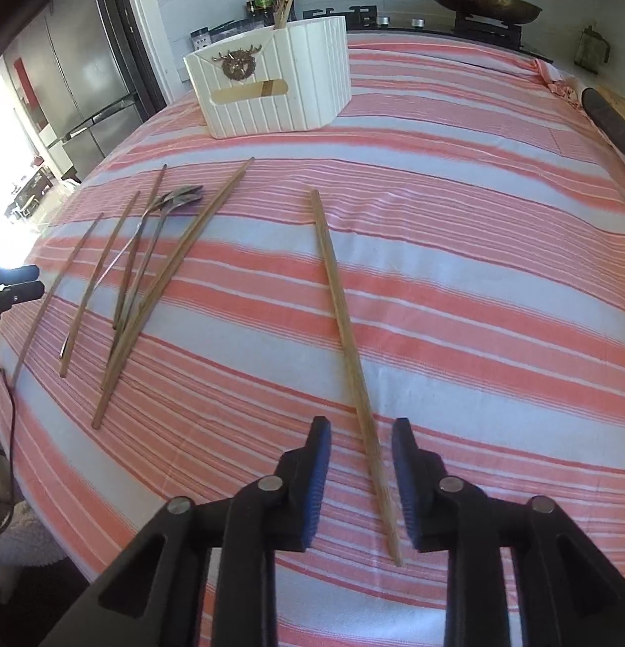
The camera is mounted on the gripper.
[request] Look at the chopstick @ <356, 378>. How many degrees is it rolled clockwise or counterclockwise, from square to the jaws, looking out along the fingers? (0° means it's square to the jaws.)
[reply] counterclockwise by 16°
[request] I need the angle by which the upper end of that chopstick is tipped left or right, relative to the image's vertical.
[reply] left by 13°
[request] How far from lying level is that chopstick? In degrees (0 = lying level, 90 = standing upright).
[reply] 1°
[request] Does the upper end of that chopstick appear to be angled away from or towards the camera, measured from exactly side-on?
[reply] away
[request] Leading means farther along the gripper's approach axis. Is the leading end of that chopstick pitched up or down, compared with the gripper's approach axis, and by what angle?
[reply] up by 49°
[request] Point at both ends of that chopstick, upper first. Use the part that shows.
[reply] <314, 188> and <400, 565>
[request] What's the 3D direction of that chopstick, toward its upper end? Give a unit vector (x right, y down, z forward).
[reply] x=-0.14, y=-0.85, z=0.51
